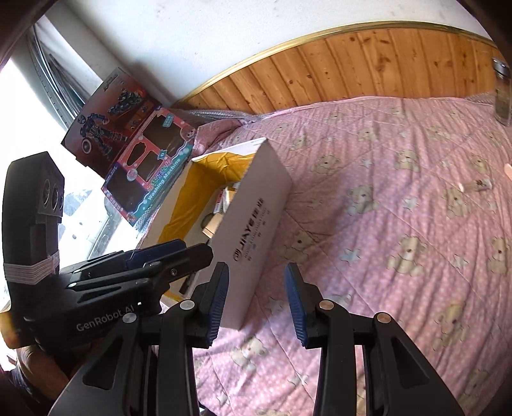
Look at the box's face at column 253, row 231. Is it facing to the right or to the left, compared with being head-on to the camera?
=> Right.
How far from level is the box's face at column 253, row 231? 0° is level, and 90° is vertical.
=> 89°.
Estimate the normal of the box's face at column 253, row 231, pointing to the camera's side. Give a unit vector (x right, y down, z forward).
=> (0.79, -0.01, -0.61)
